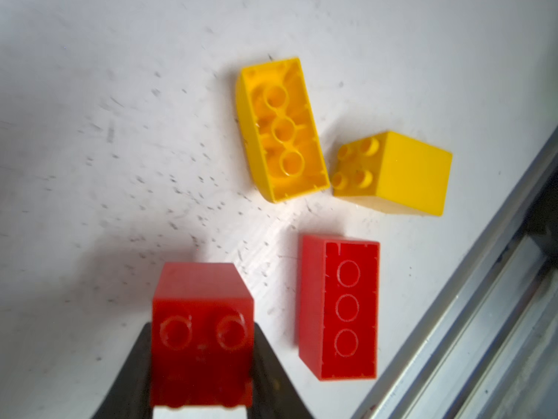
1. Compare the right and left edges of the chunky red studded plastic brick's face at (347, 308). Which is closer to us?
Left
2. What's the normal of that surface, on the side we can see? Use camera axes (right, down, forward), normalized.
(0.34, 0.01, -0.94)
